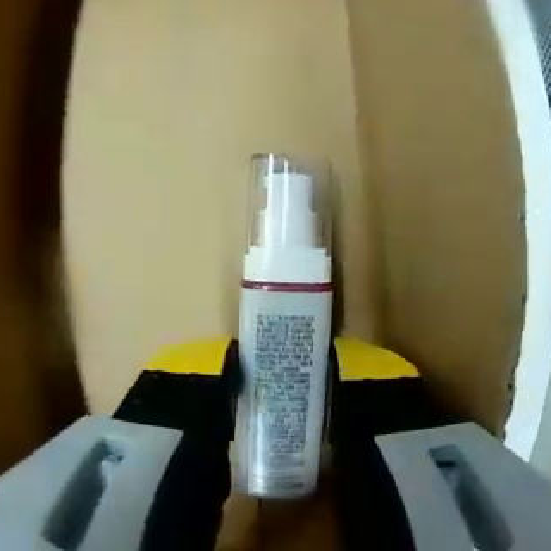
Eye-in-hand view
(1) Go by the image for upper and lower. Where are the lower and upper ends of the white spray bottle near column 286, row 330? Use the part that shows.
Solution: column 279, row 499 and column 291, row 156
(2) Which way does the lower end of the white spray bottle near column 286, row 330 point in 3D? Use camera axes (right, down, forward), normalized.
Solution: [-0.04, 1.00, -0.09]
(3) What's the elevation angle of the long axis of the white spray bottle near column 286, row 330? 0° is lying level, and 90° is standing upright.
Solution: 15°
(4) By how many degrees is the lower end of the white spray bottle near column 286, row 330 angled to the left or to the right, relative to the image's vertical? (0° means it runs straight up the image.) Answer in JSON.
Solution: {"direction": "left", "degrees": 2}
